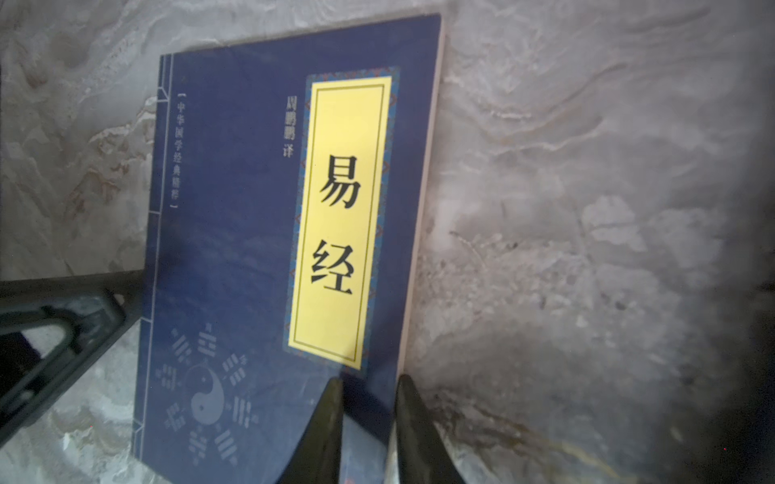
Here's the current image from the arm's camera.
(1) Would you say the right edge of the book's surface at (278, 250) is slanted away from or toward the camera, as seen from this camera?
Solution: toward
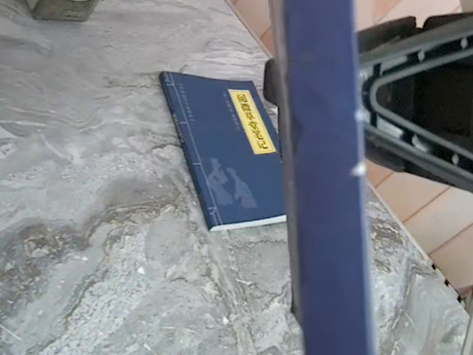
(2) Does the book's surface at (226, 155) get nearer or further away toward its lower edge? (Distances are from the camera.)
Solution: nearer
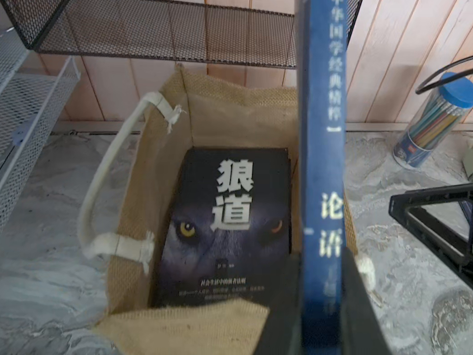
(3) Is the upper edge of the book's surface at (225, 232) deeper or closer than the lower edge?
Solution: deeper
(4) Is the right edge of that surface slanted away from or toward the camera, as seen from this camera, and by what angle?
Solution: 8° toward
